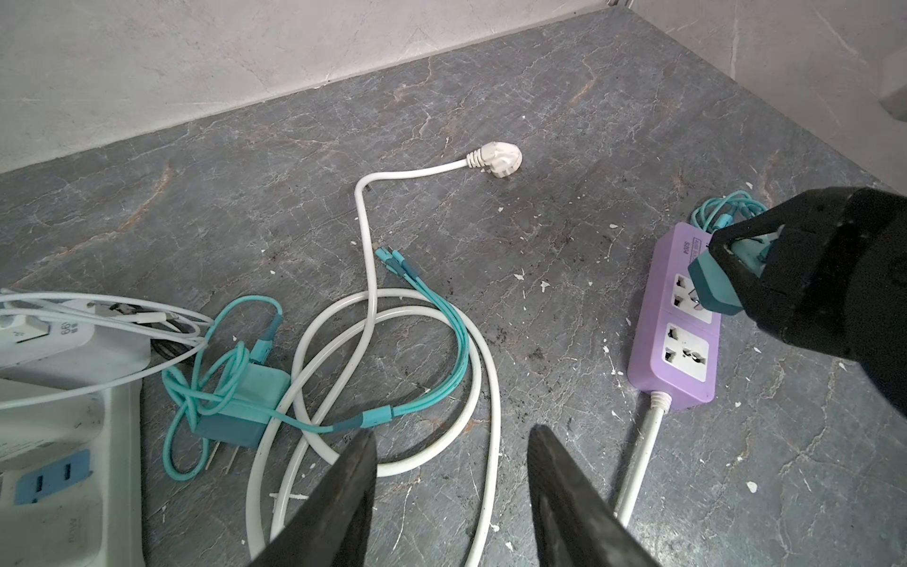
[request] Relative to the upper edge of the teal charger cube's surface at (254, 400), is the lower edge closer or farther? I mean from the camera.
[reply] closer
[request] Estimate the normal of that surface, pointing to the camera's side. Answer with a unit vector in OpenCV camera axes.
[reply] x=0.14, y=-0.47, z=-0.87
